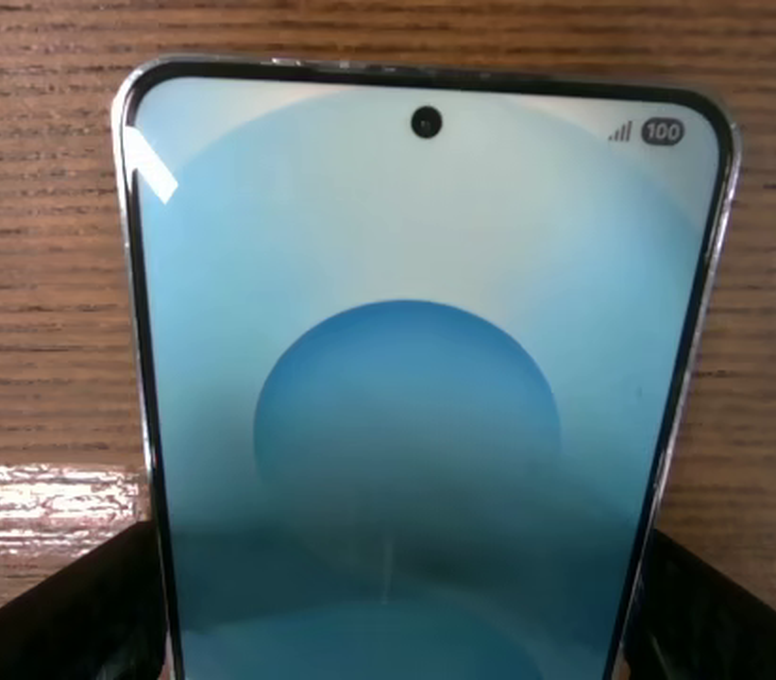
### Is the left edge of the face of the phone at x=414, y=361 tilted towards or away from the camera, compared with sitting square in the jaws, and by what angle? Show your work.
Normal (right, down, forward): x=-0.03, y=0.33, z=-0.94
Line between the fingertips: x=1.00, y=0.01, z=-0.02
Result: 1 degree away from the camera.

